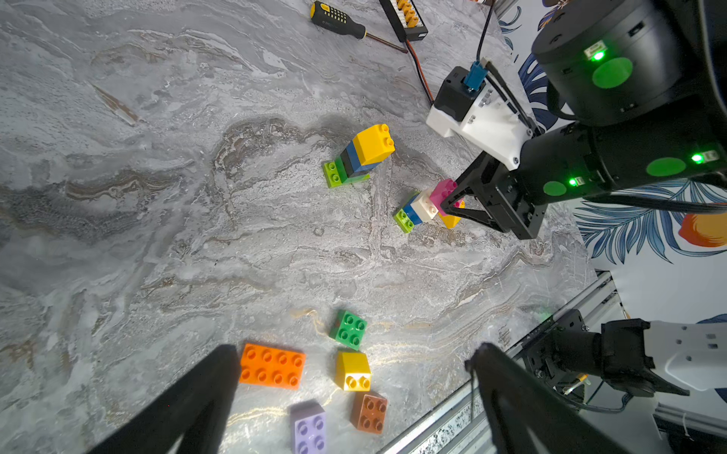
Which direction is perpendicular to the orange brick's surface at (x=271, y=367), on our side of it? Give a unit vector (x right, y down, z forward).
[0.38, -0.18, -0.91]
